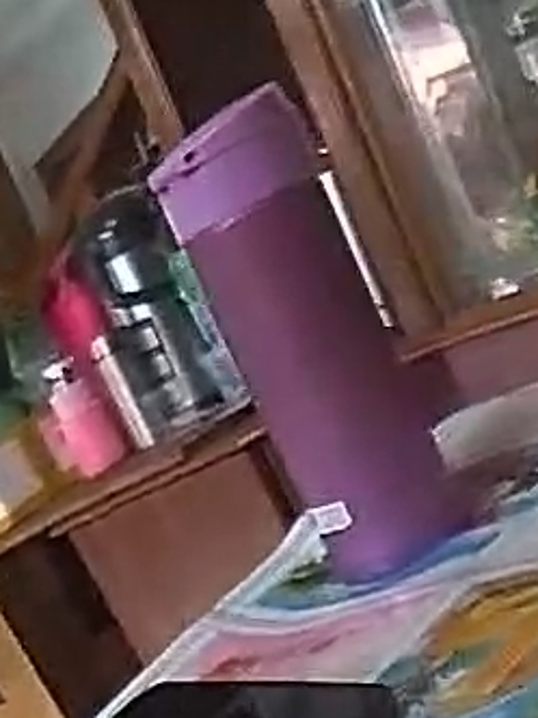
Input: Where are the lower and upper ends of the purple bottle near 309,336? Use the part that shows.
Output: 415,563 and 210,112
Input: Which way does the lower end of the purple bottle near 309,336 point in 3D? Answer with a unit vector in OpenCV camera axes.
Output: x=0.45, y=0.89, z=0.05
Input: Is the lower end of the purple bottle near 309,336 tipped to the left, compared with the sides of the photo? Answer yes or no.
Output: No
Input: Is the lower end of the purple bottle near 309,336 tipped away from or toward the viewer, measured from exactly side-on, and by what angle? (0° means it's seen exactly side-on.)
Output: 3 deg away
